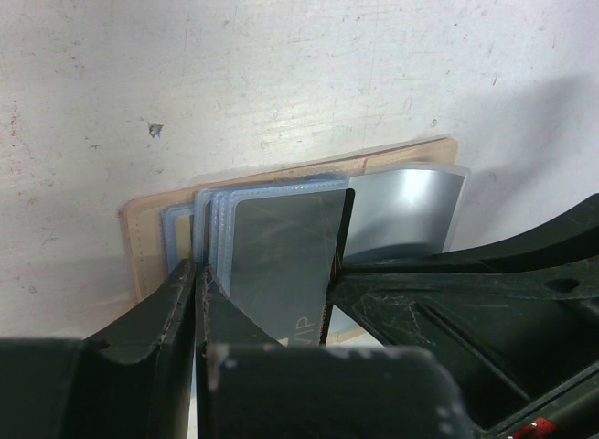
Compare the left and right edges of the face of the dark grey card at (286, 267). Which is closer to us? the left edge
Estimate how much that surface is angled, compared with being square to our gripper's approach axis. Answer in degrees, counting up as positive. 28
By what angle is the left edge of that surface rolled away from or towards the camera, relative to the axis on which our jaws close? 23 deg towards the camera
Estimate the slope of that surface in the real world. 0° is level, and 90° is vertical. 4 deg
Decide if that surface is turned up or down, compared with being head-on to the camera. down
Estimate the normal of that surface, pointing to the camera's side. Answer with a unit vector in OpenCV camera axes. [0.55, 0.36, -0.75]
